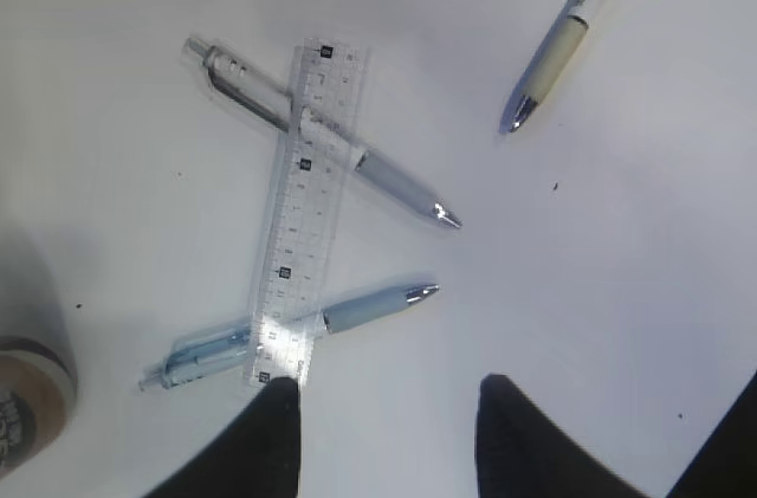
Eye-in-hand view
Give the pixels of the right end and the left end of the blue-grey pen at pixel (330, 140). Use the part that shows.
(461, 224) and (184, 46)
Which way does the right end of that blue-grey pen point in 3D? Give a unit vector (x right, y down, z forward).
[0.84, 0.54, 0.01]
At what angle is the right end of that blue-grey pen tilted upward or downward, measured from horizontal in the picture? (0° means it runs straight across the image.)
down by 33 deg
